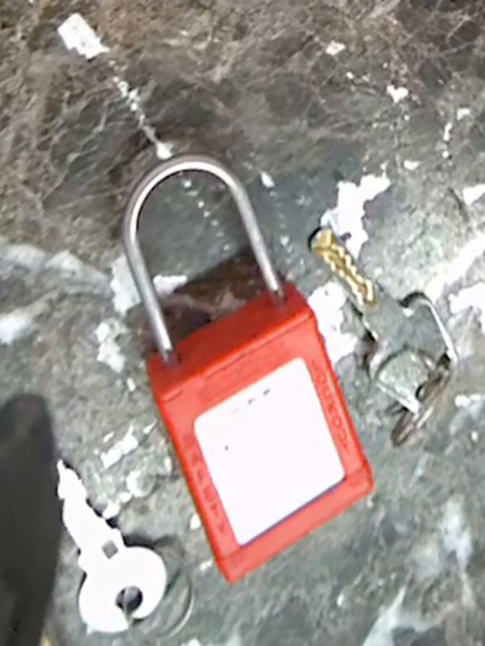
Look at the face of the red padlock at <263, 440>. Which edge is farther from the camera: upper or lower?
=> Lower.
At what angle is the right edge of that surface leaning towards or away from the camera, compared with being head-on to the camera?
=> 16° away.
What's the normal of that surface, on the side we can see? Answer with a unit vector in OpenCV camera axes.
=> [0.23, 0.33, -0.92]
